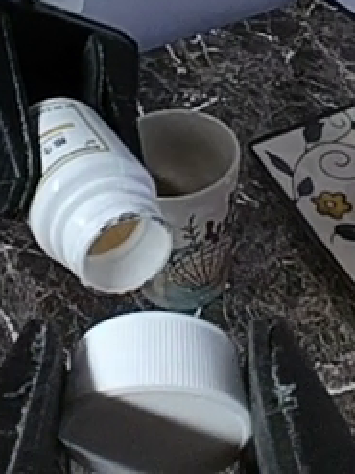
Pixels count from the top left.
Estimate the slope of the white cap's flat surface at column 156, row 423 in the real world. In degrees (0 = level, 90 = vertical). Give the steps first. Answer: Normal (right, down, forward): x=0.04, y=0.50, z=-0.86
Up: x=-0.05, y=-0.66, z=-0.75
Result: 71 degrees
